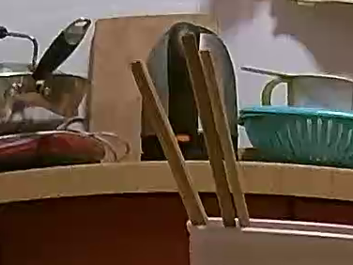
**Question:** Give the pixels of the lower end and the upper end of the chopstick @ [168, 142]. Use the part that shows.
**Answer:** [200, 226] and [135, 60]

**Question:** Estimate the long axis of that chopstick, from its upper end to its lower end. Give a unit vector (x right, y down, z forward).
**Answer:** [0.33, 0.93, 0.17]

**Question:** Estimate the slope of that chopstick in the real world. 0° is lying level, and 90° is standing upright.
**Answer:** 66°

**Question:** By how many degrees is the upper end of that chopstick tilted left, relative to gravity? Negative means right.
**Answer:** 20

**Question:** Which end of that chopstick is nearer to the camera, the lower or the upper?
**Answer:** the upper end

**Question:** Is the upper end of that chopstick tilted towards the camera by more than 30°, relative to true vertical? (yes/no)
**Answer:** no

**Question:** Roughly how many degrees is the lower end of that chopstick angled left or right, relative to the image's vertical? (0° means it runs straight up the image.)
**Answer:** 21° right

